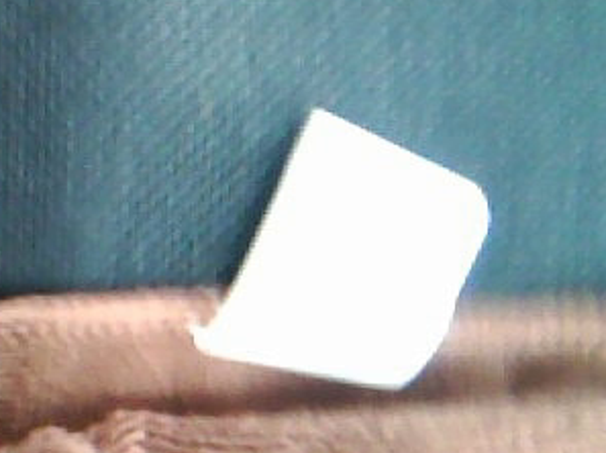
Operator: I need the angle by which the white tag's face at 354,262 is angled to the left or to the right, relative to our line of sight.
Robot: to the right by 35°
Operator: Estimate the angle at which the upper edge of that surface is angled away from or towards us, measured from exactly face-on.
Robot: towards us by 4°
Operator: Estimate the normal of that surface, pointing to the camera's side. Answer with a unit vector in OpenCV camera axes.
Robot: [0.54, 0.03, -0.84]
